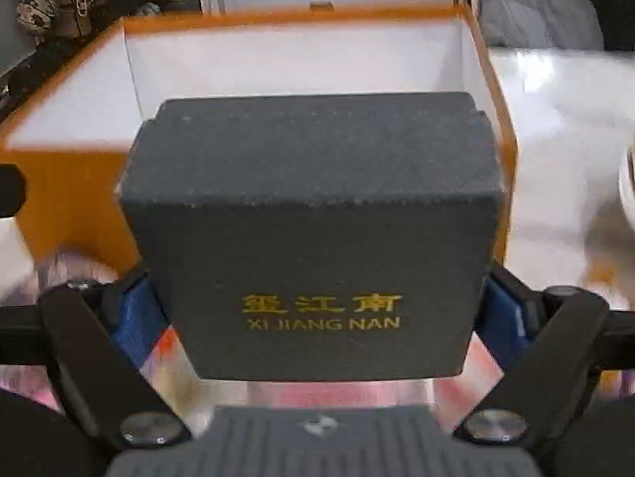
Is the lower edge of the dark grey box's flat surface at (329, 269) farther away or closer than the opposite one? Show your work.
Normal (right, down, forward): x=-0.05, y=0.75, z=-0.66
Result: Farther away

